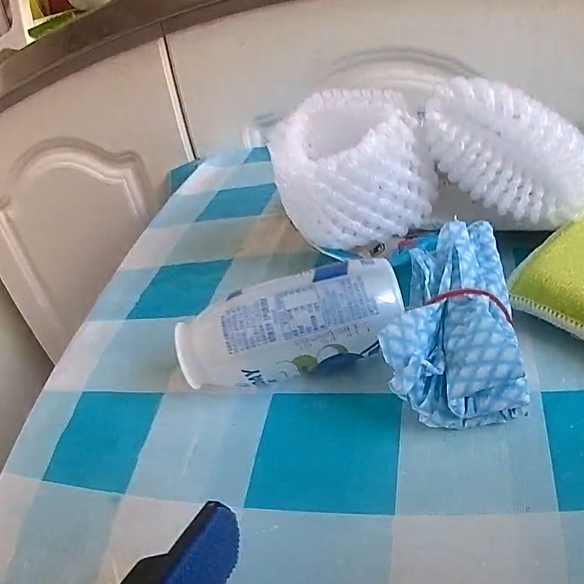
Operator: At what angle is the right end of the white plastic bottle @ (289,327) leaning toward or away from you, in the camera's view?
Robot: 6 deg toward.
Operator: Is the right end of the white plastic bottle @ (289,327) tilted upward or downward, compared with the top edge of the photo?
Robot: Up.
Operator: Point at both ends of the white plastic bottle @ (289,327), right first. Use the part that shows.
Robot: (402,292) and (178,364)
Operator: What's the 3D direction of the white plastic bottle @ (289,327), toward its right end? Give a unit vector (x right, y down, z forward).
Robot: (0.95, -0.29, -0.07)
